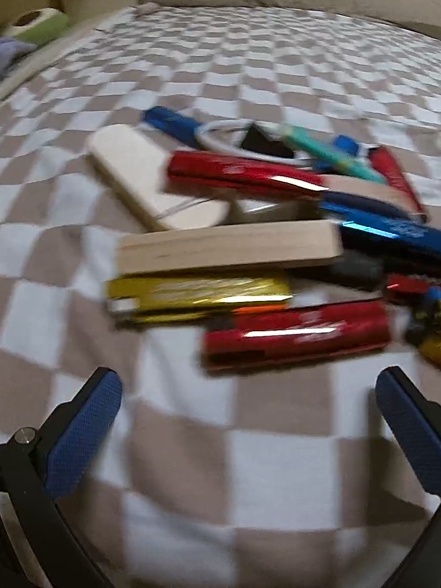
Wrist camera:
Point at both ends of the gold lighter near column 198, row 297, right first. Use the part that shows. column 291, row 290 and column 106, row 303
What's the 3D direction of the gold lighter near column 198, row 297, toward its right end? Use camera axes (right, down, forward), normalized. x=1.00, y=-0.07, z=-0.01
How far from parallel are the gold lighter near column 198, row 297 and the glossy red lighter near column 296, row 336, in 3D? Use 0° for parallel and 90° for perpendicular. 4°
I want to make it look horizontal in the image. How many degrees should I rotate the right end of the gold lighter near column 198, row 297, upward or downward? turn it downward by 4°
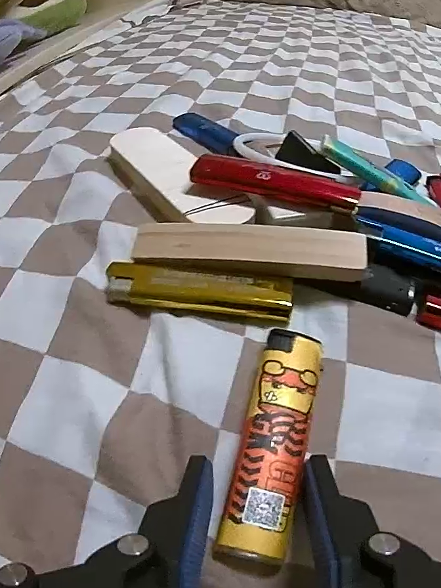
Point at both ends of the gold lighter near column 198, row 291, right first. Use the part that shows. column 292, row 305 and column 105, row 280
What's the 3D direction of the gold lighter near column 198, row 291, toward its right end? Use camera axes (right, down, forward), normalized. x=0.98, y=0.14, z=-0.11
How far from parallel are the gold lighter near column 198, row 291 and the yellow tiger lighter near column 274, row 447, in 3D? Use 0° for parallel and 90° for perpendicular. 84°
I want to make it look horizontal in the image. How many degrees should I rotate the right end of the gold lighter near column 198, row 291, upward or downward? turn it upward by 8°
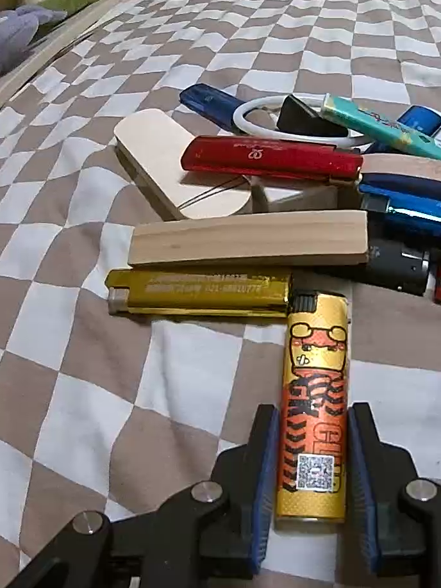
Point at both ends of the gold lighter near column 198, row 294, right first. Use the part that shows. column 291, row 296 and column 105, row 292
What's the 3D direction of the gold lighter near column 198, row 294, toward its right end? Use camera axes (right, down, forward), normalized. x=0.96, y=0.03, z=-0.27
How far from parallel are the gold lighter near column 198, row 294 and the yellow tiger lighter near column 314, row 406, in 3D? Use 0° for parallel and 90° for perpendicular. 90°
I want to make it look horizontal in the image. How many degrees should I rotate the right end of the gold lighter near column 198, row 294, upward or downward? turn it upward by 1°
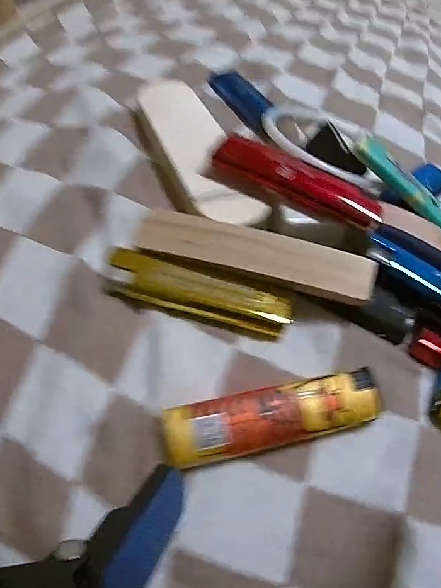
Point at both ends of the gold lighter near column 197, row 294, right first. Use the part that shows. column 290, row 323 and column 105, row 266
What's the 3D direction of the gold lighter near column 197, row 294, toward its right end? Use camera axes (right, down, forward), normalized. x=0.95, y=0.31, z=-0.08
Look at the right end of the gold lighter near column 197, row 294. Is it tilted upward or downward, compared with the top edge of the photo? downward
